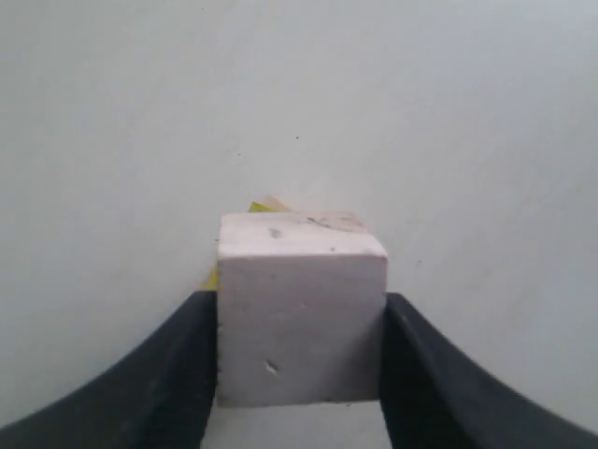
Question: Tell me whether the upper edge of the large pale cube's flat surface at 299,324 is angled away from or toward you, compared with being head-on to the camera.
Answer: Toward

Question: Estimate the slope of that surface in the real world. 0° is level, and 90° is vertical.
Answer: 11°

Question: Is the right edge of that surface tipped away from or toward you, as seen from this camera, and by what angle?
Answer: Away by 5°

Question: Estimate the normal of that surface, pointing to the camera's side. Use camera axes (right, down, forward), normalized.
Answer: x=0.08, y=0.15, z=-0.99

